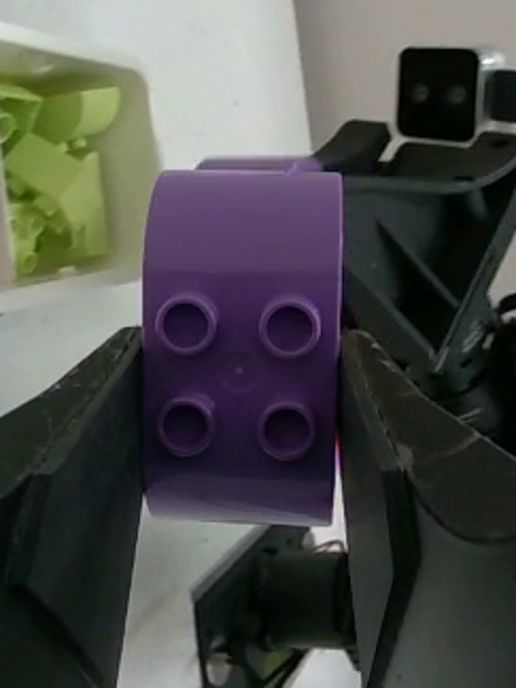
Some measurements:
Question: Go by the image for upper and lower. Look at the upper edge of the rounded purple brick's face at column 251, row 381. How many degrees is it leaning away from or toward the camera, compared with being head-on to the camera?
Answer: toward the camera by 9°

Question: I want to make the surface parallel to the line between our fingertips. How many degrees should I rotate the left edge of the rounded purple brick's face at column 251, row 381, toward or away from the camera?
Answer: turn it toward the camera by 2°

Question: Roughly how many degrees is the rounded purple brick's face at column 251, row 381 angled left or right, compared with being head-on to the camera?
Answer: left by 5°

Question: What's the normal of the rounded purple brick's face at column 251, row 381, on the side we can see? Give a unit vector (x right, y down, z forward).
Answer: x=-0.08, y=0.11, z=-0.99

